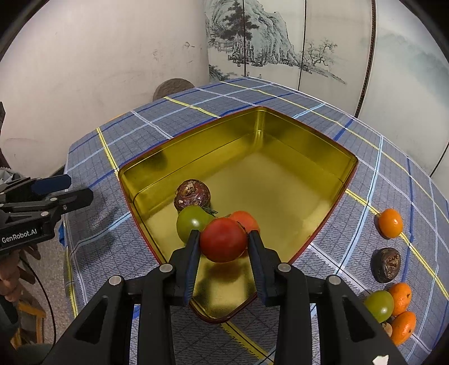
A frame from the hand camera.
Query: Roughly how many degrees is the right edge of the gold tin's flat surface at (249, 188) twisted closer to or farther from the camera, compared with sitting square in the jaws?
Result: 2 degrees closer
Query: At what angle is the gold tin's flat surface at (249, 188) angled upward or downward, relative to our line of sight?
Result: 40 degrees up
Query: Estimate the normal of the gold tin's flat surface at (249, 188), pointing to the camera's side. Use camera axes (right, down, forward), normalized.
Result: [-0.02, -0.67, -0.74]
